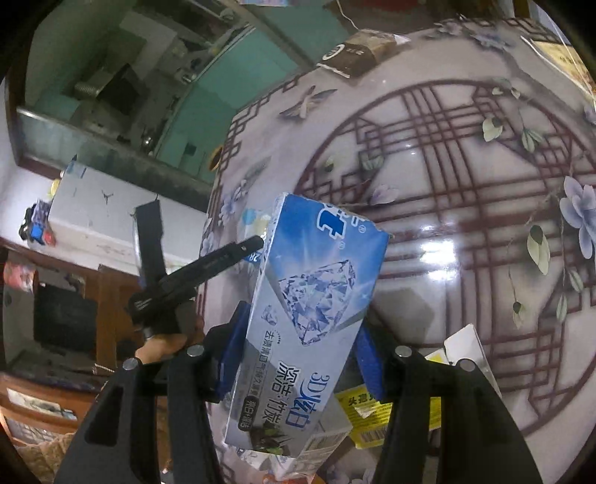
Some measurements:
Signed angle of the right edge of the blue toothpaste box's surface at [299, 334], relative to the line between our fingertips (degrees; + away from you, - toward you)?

-3

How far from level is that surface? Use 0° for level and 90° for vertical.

37 degrees

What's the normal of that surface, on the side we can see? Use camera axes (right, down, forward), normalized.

(-0.05, -0.10, -0.99)

